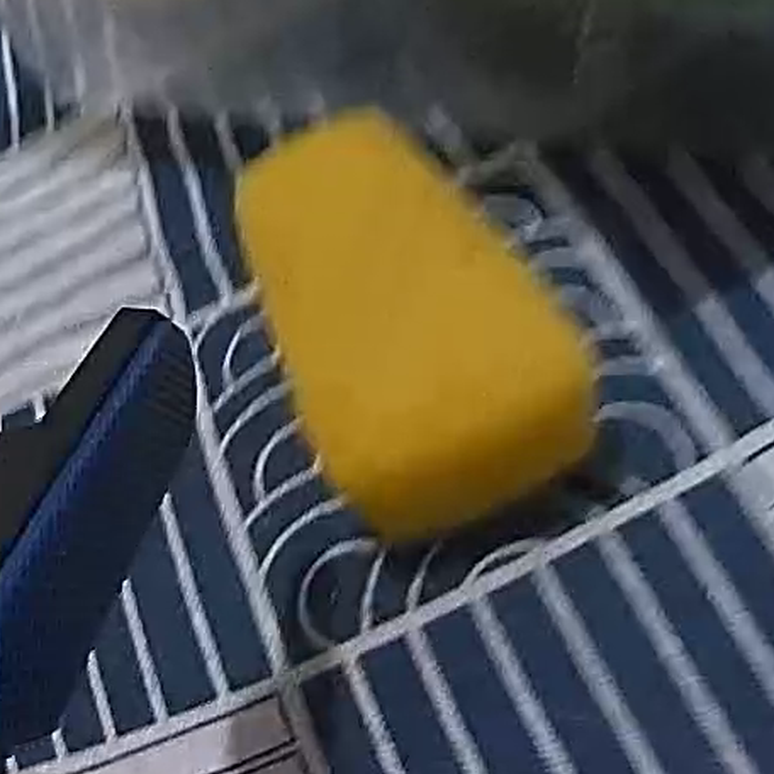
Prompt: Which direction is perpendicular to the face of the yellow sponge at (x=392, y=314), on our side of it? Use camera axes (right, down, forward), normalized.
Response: (-0.34, -0.41, -0.84)

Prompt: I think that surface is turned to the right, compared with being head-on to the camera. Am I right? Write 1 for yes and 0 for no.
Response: 0

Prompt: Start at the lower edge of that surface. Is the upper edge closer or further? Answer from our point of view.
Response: Further

